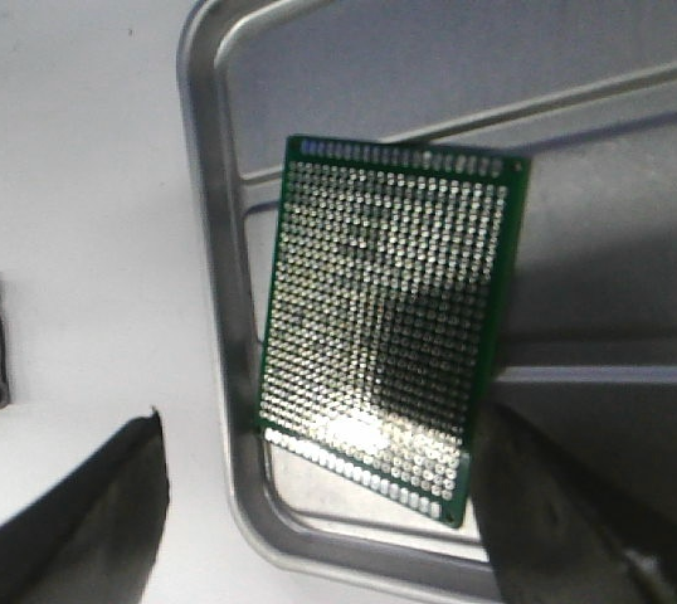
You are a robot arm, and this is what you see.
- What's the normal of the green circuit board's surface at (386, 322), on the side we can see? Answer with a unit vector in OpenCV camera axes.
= (-0.55, 0.10, -0.83)
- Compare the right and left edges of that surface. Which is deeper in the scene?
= left
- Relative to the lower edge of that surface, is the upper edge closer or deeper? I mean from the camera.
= closer
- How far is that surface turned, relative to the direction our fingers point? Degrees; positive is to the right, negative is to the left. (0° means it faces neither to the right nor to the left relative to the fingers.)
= -37
